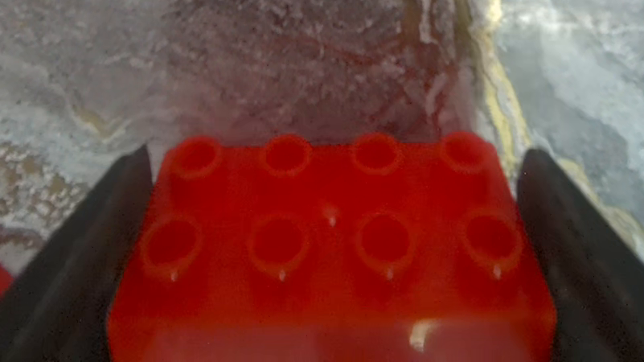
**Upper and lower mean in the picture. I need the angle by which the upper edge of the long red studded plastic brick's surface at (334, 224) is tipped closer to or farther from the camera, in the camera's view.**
31° farther

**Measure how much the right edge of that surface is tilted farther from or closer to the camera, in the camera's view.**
2° closer

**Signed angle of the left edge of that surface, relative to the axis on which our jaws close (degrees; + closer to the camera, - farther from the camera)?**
-1

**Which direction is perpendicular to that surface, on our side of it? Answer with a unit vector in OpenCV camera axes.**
[-0.04, -0.56, -0.83]

